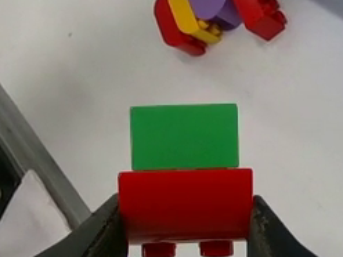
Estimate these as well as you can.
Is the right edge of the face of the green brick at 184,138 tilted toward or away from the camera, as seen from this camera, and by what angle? 2° away from the camera.
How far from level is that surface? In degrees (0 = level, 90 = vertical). 43°.
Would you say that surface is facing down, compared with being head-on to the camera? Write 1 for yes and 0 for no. 0
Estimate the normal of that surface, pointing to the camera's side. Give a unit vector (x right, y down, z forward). [0.01, -0.16, -0.99]
